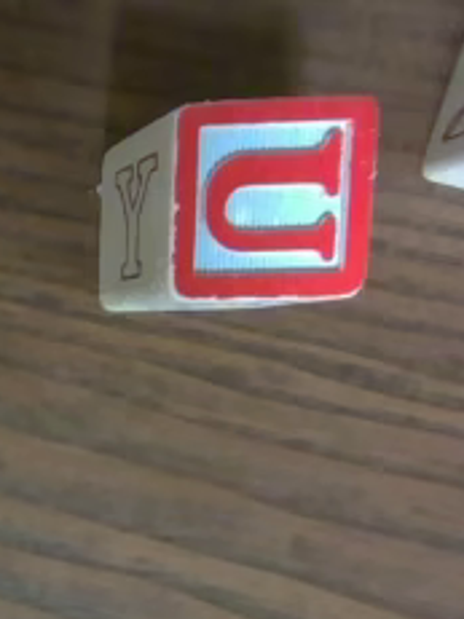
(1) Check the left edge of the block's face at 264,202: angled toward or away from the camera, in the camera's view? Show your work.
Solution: Normal (right, down, forward): (0.44, -0.04, -0.90)
Result: Toward the camera.
